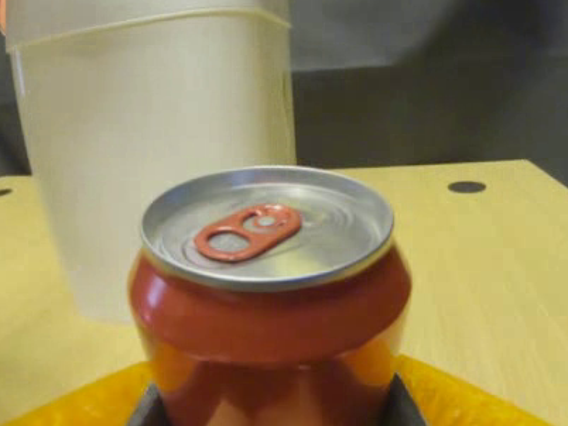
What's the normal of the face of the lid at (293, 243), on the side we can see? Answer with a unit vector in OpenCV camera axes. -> [-0.03, -0.84, -0.54]
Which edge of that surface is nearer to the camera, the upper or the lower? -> lower
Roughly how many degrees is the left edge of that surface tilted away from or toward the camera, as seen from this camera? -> away by 2°
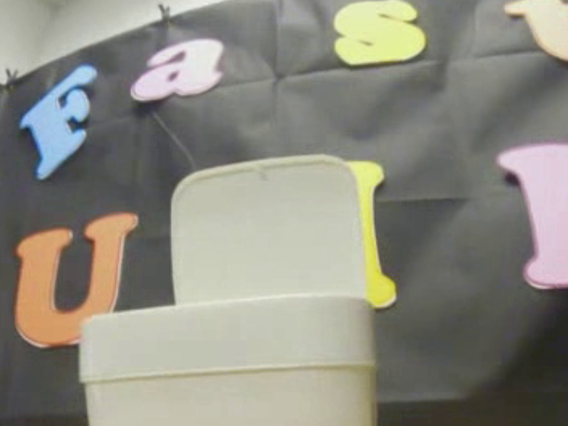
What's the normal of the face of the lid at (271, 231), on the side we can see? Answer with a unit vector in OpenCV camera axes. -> [-0.21, -0.31, -0.93]
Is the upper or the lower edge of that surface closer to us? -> lower
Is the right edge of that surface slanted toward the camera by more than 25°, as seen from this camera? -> no
